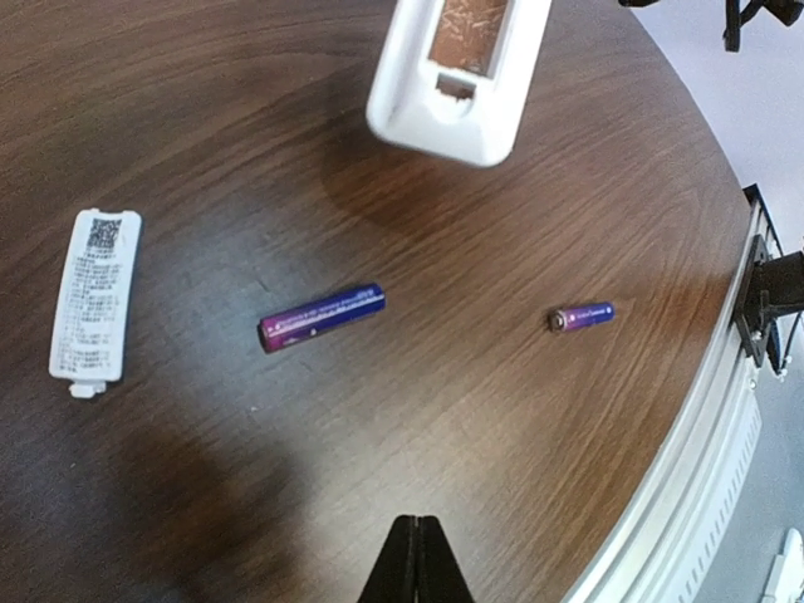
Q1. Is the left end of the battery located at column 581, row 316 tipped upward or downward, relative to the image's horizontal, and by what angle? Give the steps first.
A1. Ends: left column 549, row 323; right column 614, row 310
Result: 11 degrees down

